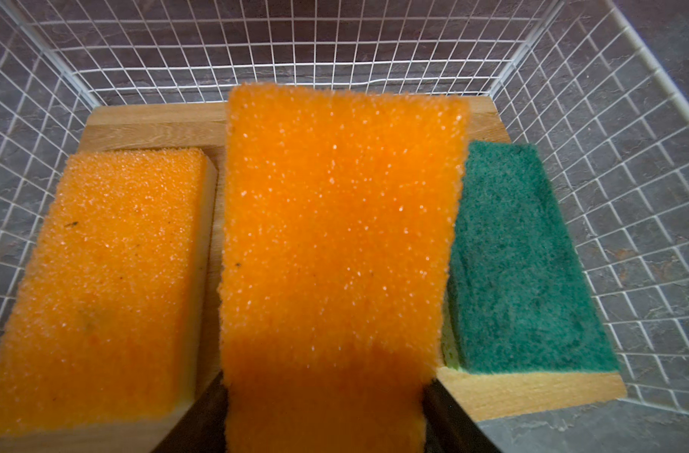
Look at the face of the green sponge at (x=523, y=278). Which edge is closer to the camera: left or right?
left
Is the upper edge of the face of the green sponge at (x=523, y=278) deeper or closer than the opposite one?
deeper
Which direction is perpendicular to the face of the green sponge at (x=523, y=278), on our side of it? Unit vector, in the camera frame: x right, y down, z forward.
(0.12, -0.41, -0.91)
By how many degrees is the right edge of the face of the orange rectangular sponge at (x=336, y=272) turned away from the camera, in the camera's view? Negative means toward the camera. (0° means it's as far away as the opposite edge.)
4
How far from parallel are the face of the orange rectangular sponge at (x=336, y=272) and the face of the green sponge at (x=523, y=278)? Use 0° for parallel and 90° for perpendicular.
29°
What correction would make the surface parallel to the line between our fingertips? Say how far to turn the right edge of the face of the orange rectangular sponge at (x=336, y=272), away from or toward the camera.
turn it 1° toward the camera
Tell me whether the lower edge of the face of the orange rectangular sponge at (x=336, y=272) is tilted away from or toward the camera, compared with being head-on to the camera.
away
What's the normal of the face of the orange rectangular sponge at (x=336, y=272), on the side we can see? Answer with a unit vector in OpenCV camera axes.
(0.10, 0.09, -0.99)
